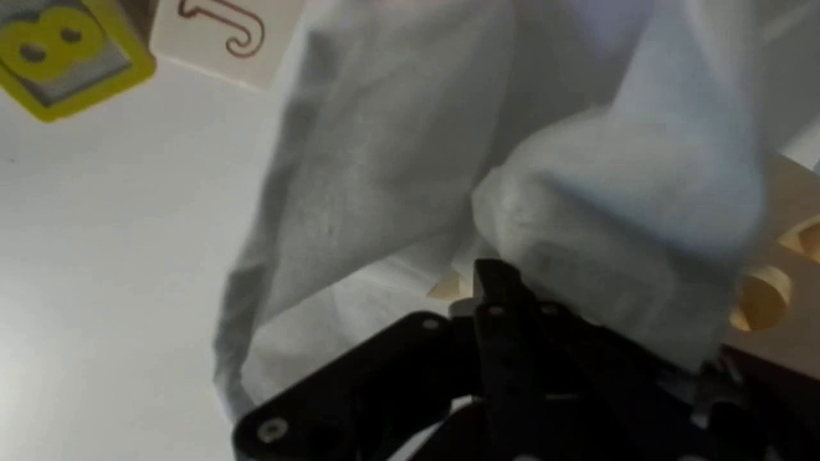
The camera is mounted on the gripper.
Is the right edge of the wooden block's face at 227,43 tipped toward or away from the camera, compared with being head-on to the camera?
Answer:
away from the camera
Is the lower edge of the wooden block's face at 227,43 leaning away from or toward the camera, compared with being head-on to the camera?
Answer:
away from the camera
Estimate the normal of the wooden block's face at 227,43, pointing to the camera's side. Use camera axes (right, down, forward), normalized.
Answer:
x=0.42, y=0.64, z=-0.65
